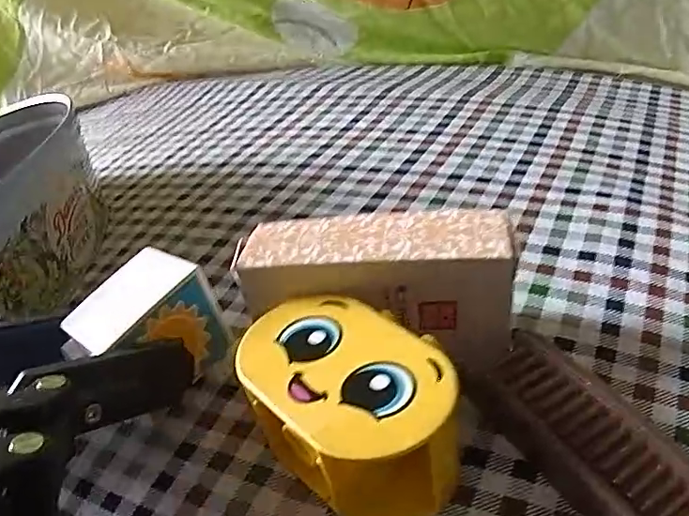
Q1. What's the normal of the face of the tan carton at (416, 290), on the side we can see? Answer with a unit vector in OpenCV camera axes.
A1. x=-0.15, y=0.47, z=-0.87

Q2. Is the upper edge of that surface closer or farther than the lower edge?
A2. Closer

